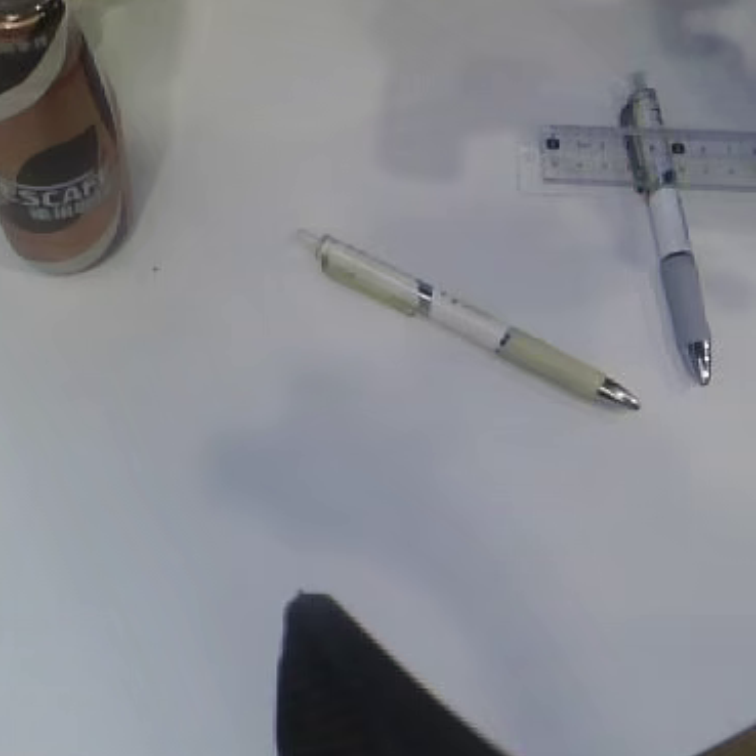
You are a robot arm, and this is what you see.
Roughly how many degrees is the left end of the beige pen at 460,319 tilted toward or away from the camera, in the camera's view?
3° away
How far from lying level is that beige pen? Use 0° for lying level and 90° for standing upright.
0°
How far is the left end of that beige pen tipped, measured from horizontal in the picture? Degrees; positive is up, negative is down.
26
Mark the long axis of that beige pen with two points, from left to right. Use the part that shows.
298,239 and 639,407
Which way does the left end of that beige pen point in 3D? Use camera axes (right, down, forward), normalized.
[-0.87, -0.48, 0.09]
